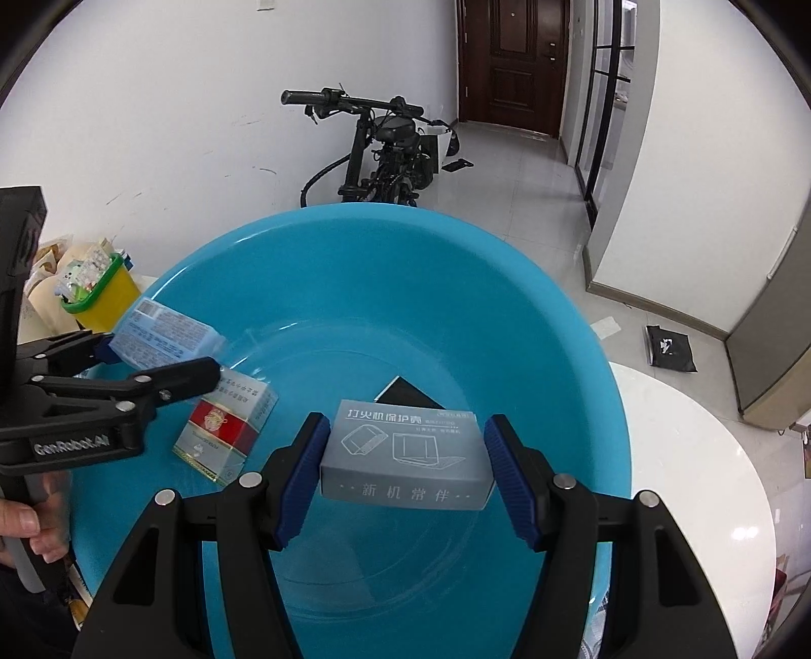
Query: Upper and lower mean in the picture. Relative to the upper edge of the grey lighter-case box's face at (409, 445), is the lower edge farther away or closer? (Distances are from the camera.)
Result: Closer
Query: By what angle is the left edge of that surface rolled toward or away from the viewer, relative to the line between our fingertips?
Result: Toward by 4°
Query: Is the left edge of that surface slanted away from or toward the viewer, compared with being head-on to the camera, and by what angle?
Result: Toward by 6°
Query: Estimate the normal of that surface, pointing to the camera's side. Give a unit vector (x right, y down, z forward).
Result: x=0.08, y=-0.79, z=-0.61
